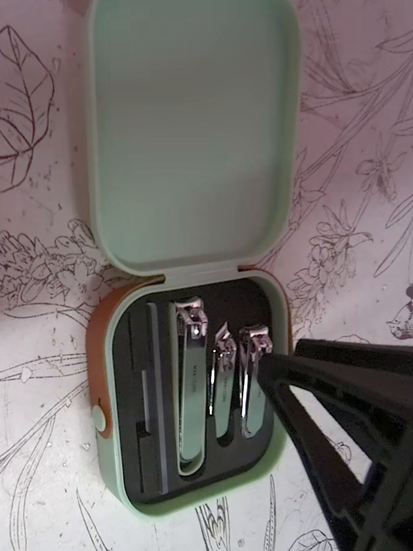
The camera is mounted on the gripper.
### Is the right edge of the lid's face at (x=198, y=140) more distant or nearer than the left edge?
more distant

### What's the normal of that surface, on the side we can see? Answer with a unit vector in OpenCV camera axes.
[0.63, 0.00, -0.78]

